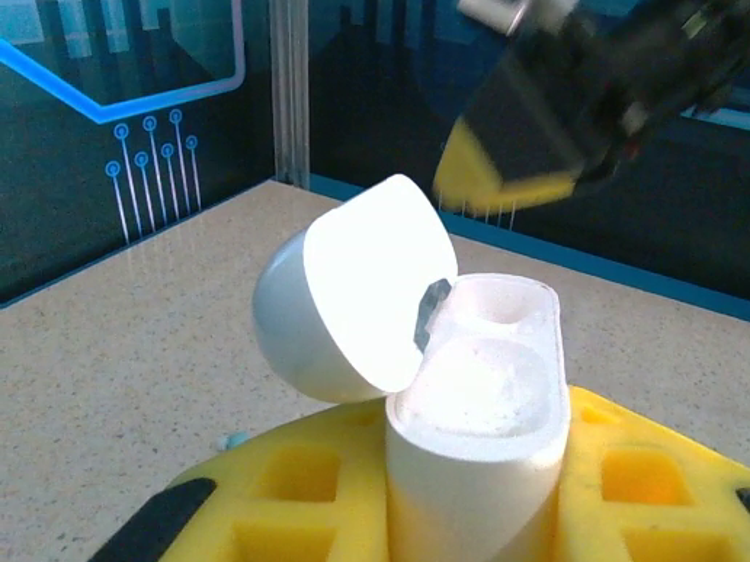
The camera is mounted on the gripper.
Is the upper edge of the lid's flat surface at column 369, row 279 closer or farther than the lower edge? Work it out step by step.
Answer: Normal (right, down, forward): (0.74, -0.43, -0.51)
Result: Farther
